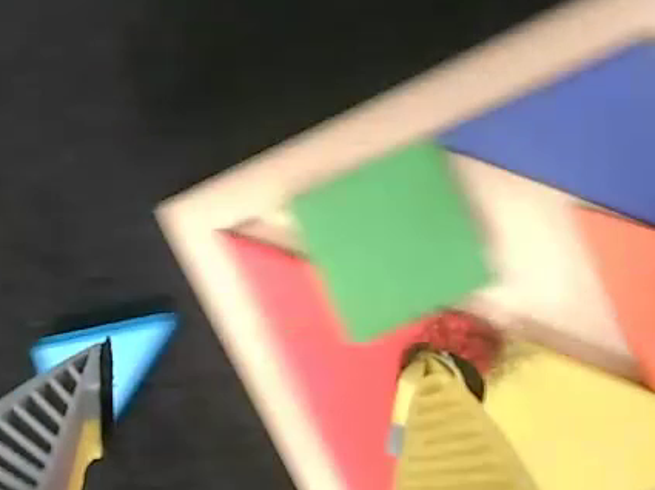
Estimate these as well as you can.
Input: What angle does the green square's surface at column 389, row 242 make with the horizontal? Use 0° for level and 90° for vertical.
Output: 3°
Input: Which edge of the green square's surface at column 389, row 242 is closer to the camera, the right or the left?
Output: Left
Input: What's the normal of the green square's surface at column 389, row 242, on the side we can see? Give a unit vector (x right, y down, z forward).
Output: (0.14, 0.13, -0.98)
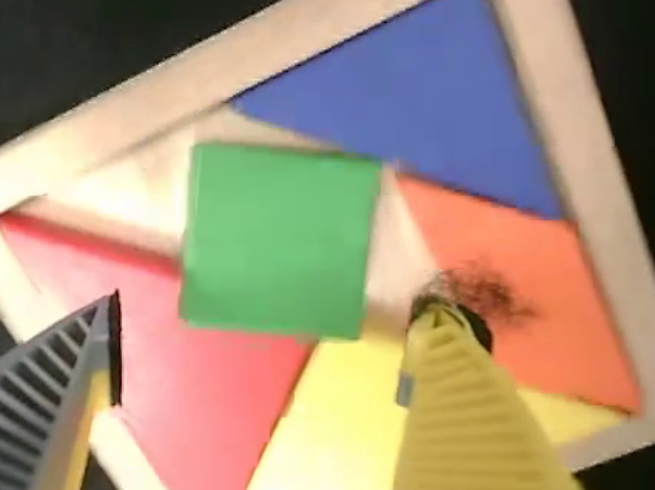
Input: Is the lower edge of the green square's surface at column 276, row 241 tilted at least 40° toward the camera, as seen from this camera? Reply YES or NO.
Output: NO
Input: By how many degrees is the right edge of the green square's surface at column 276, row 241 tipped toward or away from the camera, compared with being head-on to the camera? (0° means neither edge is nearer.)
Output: Away by 7°
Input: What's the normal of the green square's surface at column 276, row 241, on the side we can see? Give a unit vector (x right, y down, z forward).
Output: (0.18, 0.33, -0.93)
